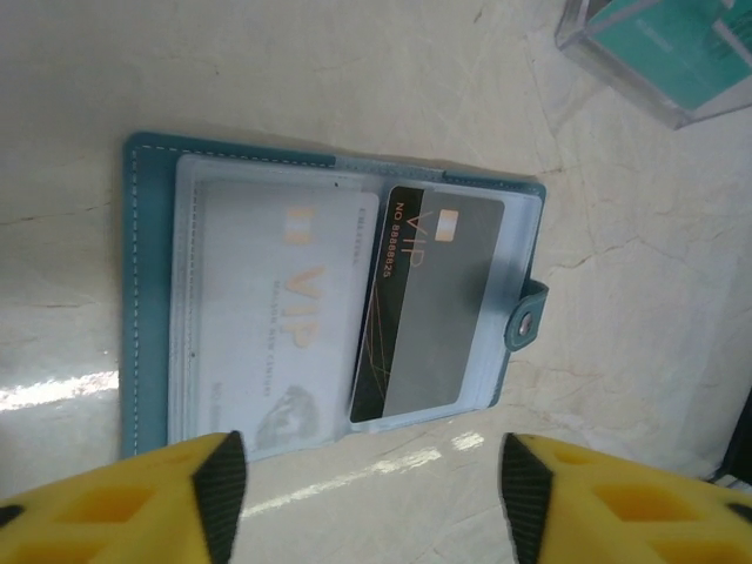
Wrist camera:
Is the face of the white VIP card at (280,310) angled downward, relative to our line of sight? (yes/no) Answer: Yes.
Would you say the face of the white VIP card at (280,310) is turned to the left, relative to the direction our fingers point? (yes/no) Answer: No.
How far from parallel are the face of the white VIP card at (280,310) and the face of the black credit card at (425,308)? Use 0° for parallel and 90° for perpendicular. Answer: 1 degree.
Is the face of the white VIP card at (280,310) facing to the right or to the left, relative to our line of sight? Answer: Right.
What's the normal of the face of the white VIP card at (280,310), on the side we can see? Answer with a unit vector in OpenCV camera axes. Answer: (0.54, 0.30, -0.78)
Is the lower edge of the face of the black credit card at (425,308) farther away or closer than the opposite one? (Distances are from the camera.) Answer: Farther away.
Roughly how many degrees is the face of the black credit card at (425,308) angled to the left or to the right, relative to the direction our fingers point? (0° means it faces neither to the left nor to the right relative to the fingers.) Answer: 31 degrees right.
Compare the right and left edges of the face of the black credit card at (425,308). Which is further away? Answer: Right.
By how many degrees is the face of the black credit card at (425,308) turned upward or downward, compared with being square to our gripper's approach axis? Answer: 5 degrees up.
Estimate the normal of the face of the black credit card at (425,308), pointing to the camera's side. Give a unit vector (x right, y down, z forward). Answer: (0.52, 0.31, -0.80)
